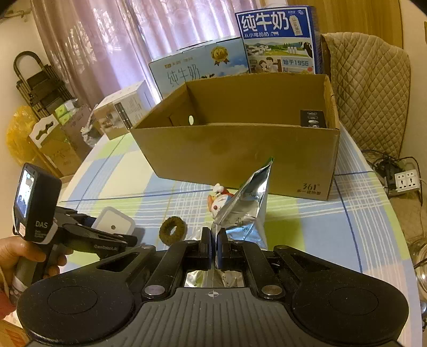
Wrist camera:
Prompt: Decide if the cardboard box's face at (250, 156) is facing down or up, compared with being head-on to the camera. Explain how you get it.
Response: Normal (right, down, forward): x=-0.38, y=0.72, z=-0.58
Result: Down.

